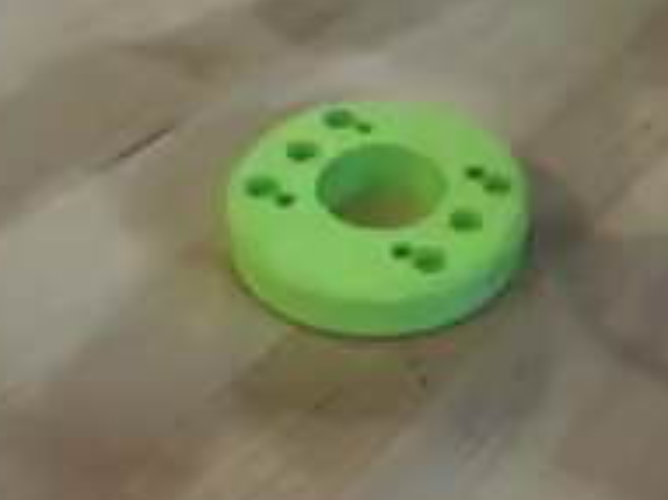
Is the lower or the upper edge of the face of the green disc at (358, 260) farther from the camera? Upper
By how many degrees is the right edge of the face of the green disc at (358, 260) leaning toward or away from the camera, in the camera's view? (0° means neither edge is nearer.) 1° toward
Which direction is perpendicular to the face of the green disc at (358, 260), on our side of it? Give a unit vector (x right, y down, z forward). x=-0.03, y=-0.70, z=-0.71
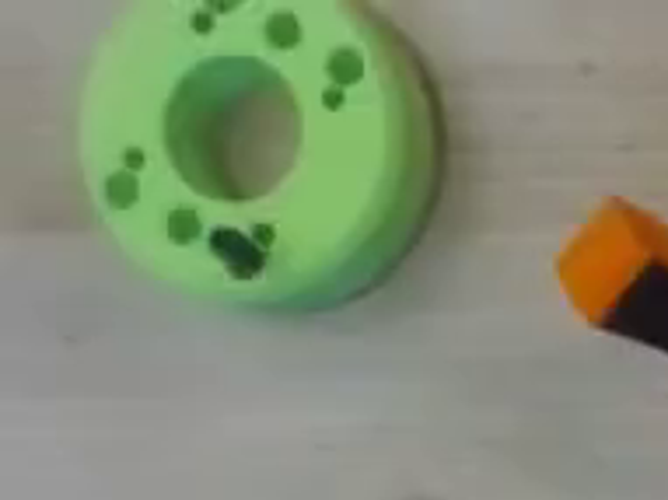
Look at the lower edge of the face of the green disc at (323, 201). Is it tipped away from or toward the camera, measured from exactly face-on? Toward
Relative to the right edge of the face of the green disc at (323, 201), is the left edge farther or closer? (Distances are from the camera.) Farther
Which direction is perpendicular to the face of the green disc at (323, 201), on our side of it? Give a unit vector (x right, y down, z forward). x=-0.56, y=-0.19, z=-0.81
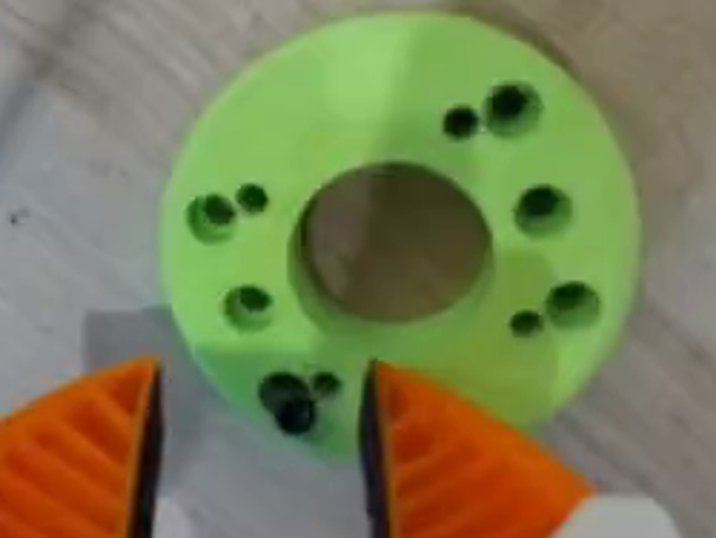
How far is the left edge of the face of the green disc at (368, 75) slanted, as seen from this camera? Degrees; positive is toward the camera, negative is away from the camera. -3
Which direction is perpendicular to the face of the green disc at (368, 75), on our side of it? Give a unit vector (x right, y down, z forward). x=-0.07, y=0.27, z=-0.96
